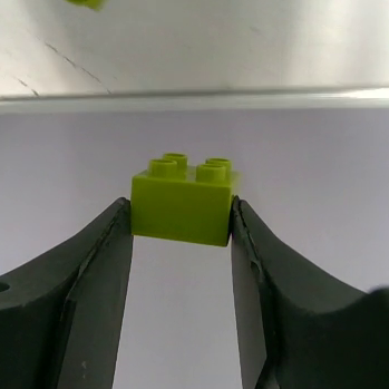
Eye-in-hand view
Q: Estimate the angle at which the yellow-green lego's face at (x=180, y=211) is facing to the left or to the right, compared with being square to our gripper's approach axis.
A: to the left by 12°
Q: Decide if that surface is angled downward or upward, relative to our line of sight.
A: downward
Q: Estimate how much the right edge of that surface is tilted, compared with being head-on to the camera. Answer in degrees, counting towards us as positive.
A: 14
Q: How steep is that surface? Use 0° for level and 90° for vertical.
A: 46°
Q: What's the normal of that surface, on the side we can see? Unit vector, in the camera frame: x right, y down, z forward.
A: x=-0.19, y=0.34, z=-0.92
